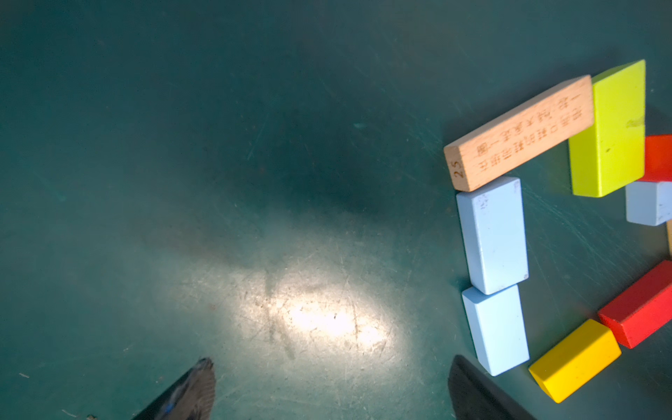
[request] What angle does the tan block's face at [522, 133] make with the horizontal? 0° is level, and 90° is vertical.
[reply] 0 deg.
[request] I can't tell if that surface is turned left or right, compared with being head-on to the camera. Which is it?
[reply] Right.
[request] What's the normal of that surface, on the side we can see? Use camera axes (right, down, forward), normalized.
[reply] (0.14, 0.24, -0.96)
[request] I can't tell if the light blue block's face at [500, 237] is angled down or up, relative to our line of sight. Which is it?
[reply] Down.
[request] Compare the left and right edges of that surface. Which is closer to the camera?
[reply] Left.
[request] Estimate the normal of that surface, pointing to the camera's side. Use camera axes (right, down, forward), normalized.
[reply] (0.14, 0.23, -0.96)
